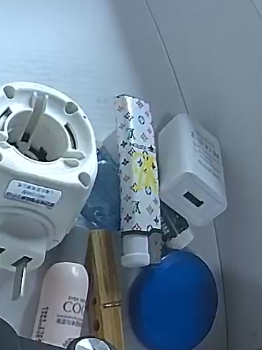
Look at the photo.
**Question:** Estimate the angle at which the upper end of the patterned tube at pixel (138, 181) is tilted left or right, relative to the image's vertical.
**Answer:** 2° left

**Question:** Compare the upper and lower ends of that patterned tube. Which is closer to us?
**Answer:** the lower end

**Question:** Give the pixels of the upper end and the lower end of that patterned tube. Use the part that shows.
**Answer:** (131, 93) and (138, 268)

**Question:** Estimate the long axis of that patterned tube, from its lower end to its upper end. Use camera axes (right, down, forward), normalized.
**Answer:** x=-0.05, y=-0.92, z=0.39

